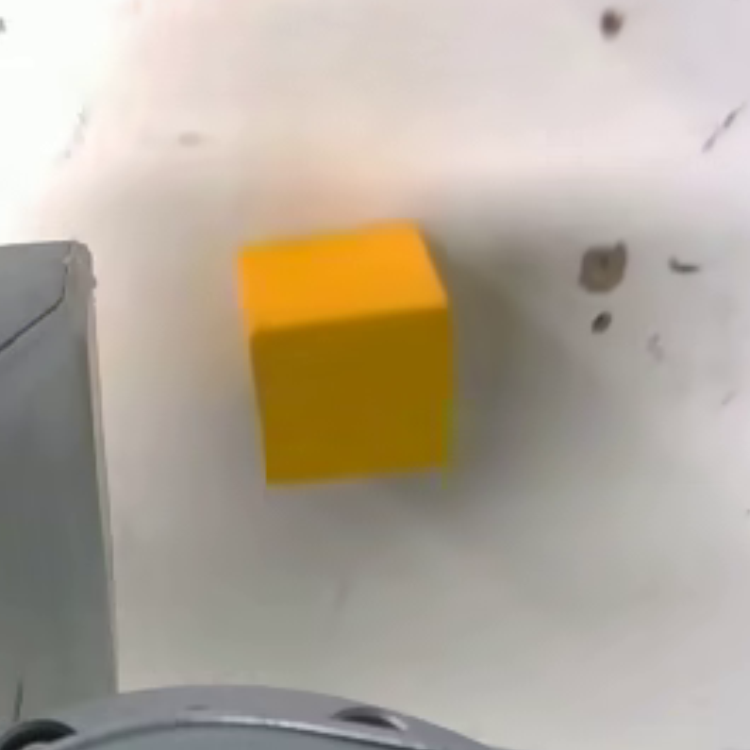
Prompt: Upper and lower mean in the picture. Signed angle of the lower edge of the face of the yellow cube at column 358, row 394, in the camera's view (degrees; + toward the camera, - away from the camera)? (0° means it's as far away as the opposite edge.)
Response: -33

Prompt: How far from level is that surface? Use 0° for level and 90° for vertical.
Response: 5 degrees.

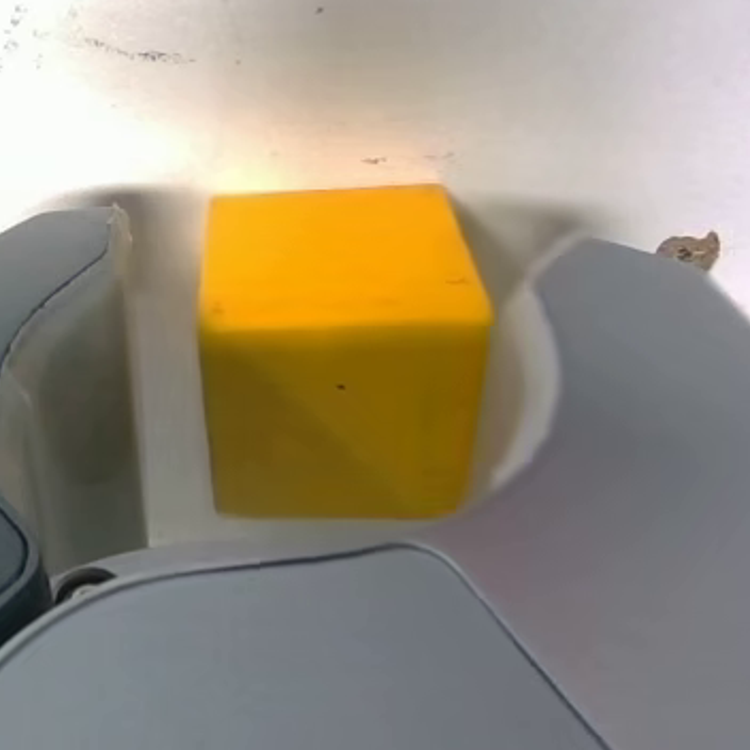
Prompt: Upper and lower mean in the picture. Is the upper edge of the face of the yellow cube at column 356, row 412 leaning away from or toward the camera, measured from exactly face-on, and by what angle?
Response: Toward by 38 degrees.

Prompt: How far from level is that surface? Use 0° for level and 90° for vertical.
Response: 3 degrees.

